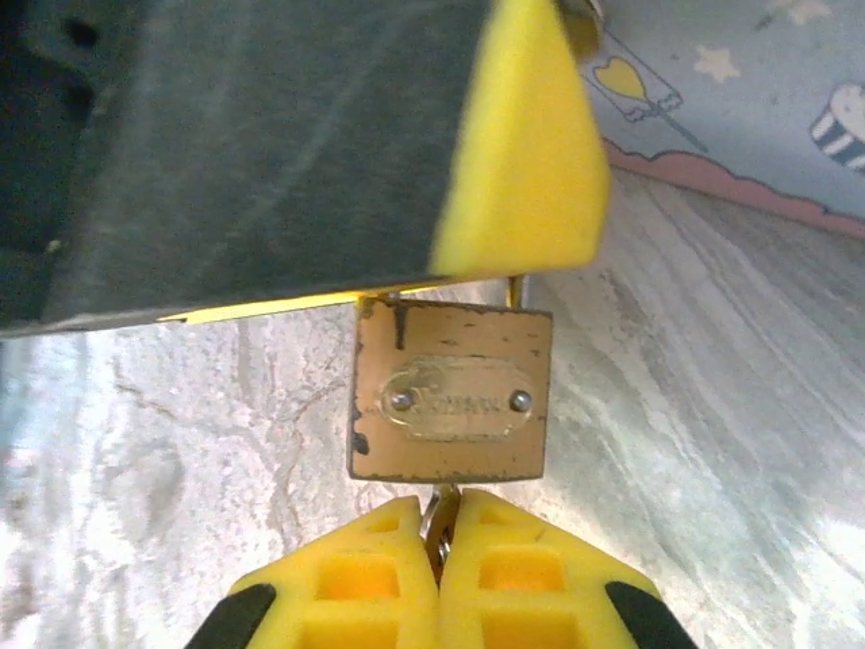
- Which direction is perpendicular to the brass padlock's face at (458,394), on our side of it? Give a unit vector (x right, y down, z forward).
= [0.25, -0.02, -0.97]
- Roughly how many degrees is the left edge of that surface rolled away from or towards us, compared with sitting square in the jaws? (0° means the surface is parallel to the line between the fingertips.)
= 15° towards
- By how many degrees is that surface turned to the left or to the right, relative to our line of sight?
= 17° right
